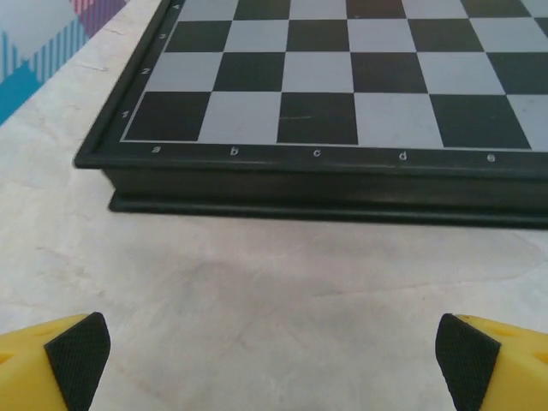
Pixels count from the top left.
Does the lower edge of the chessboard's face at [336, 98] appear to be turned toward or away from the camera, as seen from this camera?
Toward

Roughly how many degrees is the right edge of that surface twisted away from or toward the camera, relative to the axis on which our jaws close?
3° toward

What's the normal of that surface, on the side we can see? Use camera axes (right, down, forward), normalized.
x=-0.04, y=-0.56, z=-0.82

